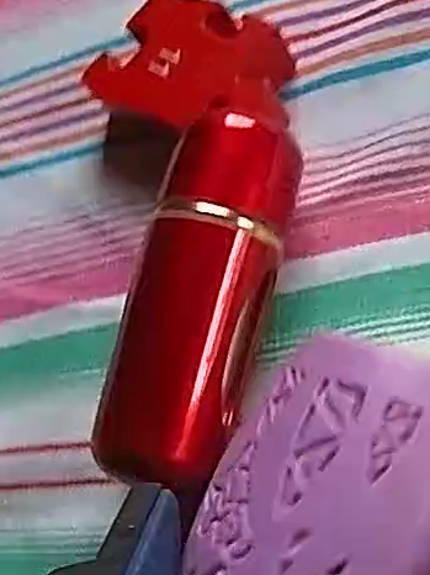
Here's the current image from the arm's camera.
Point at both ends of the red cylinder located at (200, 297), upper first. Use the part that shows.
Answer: (252, 110) and (154, 485)
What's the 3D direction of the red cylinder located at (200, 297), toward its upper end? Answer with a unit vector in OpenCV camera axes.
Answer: [0.25, -0.94, 0.22]
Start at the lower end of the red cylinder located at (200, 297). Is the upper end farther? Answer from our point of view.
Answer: yes
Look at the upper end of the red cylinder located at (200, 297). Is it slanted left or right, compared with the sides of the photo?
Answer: right
